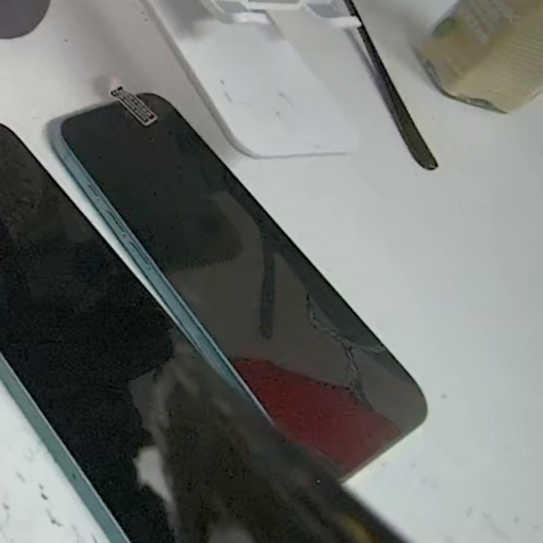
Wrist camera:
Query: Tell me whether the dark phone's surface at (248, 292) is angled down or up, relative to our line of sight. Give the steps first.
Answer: Normal (right, down, forward): [0.56, -0.52, -0.65]
Result: Up.
